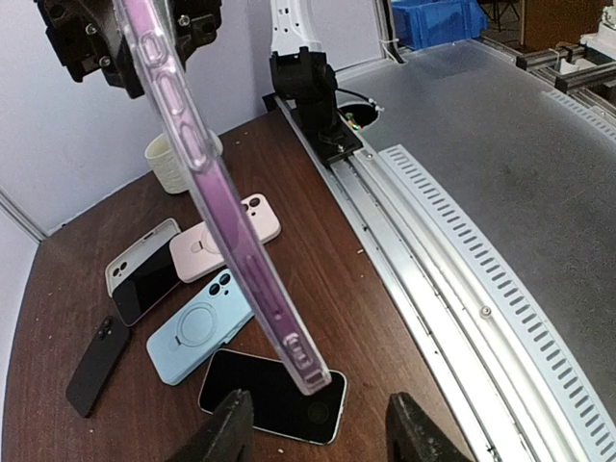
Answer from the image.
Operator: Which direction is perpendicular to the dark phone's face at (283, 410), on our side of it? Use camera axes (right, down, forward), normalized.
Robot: [-0.25, -0.59, -0.76]
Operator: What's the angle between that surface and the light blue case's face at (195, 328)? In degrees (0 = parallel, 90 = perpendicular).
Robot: 2 deg
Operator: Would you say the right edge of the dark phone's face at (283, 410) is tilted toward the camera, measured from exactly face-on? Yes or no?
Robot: Yes
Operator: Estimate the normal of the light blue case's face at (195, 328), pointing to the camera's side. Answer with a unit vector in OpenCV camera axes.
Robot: [-0.27, -0.61, -0.75]
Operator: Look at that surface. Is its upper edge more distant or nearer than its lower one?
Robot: More distant
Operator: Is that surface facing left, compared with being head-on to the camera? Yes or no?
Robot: Yes
